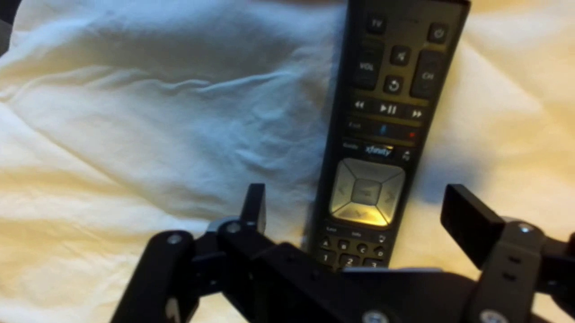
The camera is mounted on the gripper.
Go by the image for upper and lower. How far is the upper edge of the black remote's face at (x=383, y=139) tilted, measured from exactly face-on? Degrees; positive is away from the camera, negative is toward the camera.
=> -15
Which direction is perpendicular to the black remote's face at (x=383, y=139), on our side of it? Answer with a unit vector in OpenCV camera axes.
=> (-0.09, 0.31, -0.95)
